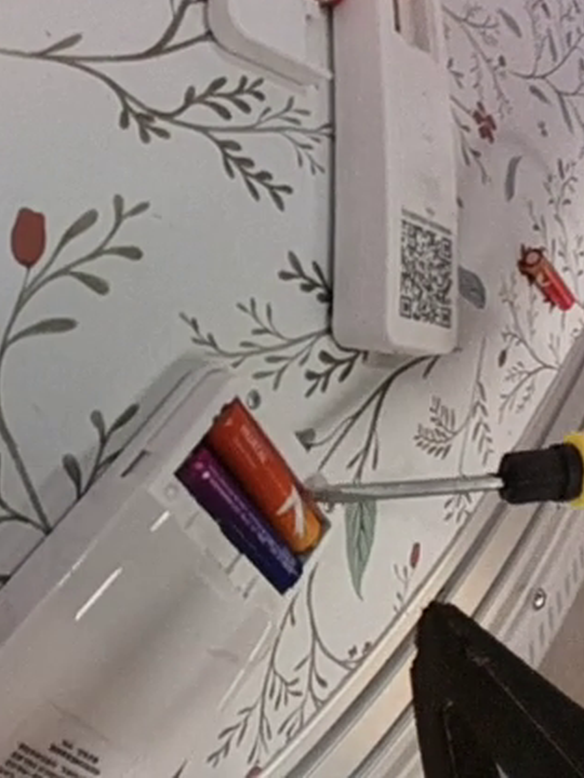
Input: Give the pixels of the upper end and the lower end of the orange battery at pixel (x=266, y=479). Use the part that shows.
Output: (x=219, y=410) and (x=313, y=547)
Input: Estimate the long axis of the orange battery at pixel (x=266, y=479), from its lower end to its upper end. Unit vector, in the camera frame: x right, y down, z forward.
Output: [-0.46, -0.75, -0.47]
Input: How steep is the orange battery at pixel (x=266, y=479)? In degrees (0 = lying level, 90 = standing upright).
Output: 1°
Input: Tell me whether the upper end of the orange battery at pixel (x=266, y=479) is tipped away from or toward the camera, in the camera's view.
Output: toward the camera
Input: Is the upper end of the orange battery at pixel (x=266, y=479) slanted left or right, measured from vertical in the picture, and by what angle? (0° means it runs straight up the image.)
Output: left by 35°
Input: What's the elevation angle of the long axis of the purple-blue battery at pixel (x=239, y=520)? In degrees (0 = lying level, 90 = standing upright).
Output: 2°
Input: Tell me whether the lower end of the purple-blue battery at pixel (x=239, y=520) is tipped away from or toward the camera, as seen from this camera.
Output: away from the camera
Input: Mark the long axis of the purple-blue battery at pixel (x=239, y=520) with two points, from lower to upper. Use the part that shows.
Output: (x=294, y=583) and (x=186, y=457)
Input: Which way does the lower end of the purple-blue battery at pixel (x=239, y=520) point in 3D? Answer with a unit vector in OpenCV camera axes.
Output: [0.50, 0.72, 0.48]
